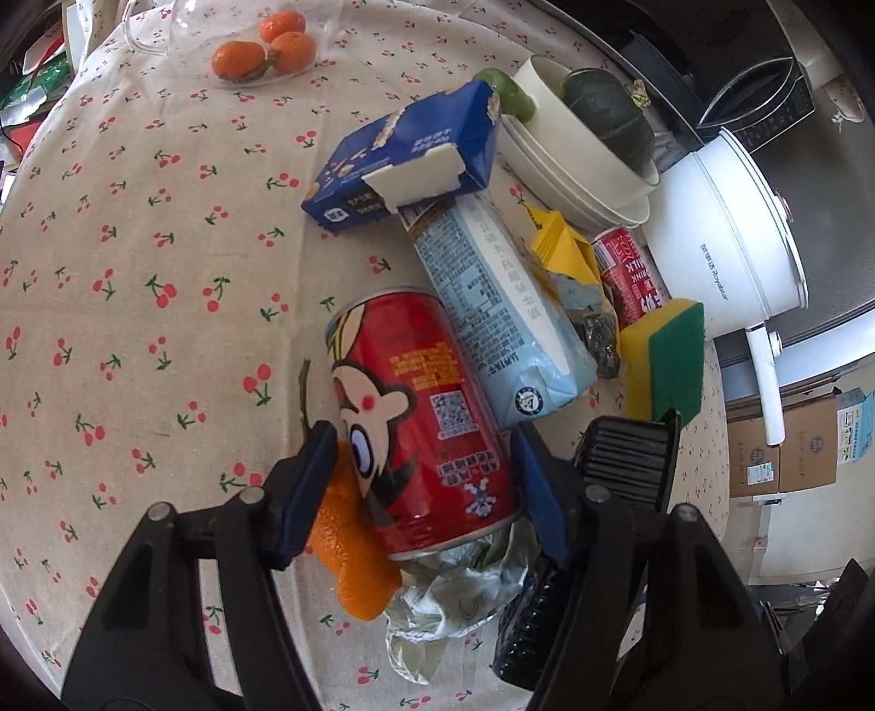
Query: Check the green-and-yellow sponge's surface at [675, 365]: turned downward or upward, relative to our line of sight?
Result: down
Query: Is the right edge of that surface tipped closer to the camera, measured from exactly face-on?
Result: nope
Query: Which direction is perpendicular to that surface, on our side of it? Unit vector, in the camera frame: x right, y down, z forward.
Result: x=0.22, y=0.28, z=-0.93
